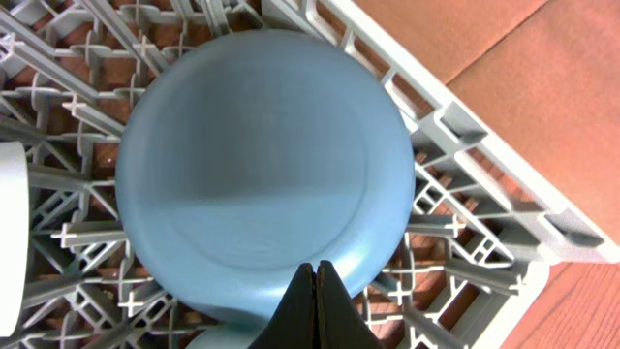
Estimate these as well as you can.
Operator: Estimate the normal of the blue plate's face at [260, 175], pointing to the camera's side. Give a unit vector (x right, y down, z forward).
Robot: x=0.03, y=-0.15, z=-0.99
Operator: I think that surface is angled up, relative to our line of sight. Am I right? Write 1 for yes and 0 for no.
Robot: 1
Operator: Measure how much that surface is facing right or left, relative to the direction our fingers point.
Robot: Right by 2°.
